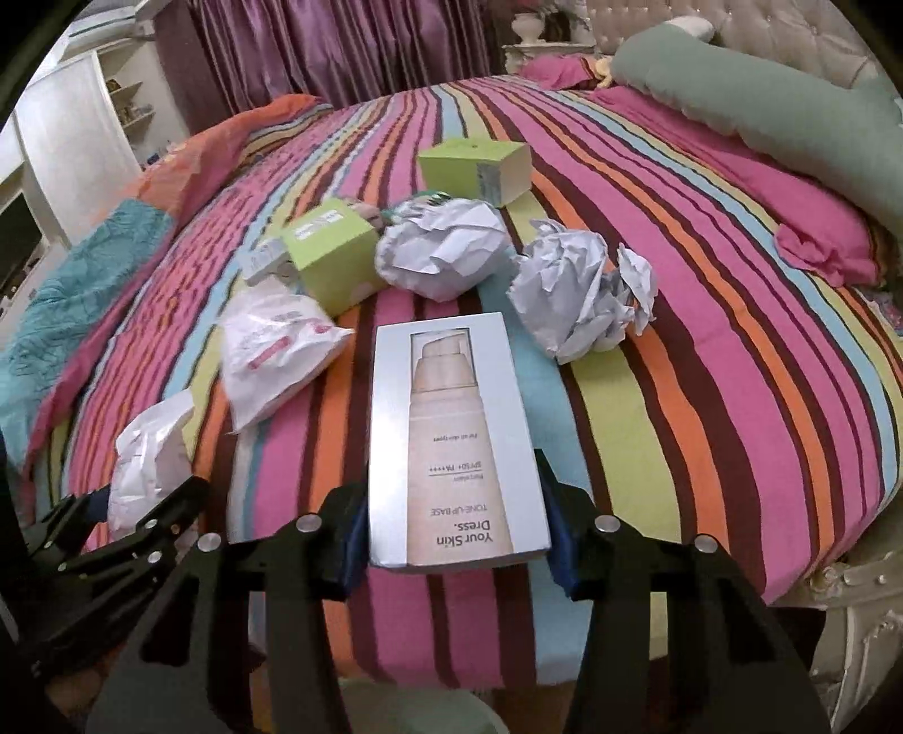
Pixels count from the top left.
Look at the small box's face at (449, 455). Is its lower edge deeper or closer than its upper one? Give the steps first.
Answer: Normal (right, down, forward): (-0.08, -0.58, -0.81)
Result: closer
